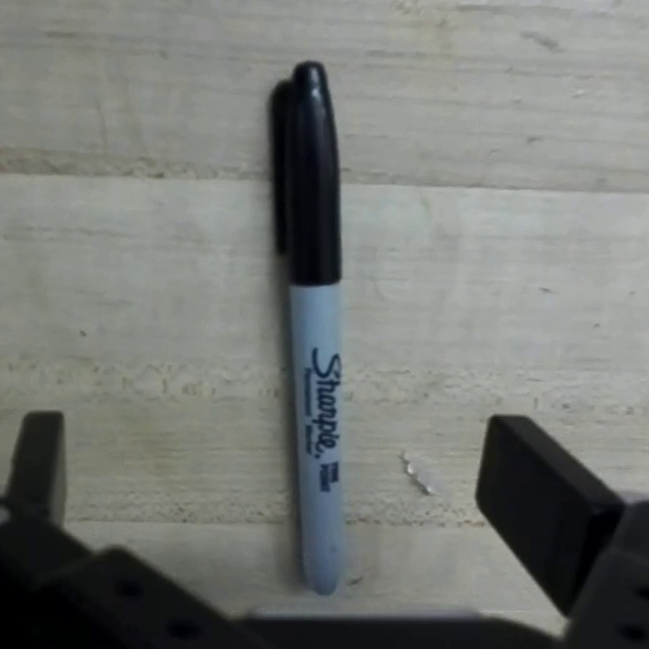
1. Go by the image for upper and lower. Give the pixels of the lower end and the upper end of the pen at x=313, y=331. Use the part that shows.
x=326, y=594 and x=299, y=63
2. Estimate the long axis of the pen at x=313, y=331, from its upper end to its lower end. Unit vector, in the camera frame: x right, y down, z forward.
[0.05, 0.98, 0.21]
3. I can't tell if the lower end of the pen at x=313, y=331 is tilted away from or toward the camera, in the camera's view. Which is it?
Away
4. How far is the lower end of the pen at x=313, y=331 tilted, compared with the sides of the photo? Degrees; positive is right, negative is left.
3
